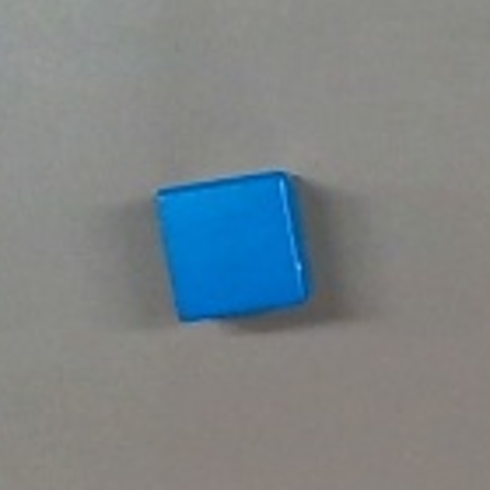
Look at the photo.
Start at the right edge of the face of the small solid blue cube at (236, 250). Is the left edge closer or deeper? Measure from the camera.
Deeper
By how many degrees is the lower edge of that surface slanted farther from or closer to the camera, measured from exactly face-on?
0°
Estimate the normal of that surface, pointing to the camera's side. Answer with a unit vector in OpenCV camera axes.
x=-0.14, y=0.00, z=-0.99
